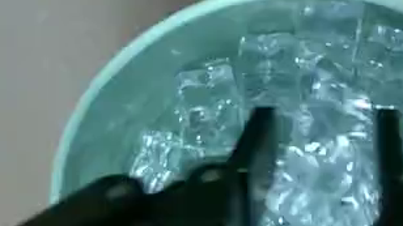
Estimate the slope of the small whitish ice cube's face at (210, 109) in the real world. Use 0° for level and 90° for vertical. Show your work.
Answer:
Normal (right, down, forward): [-0.25, 0.38, -0.89]
Up: [-0.25, 0.44, -0.86]
Result: 3°
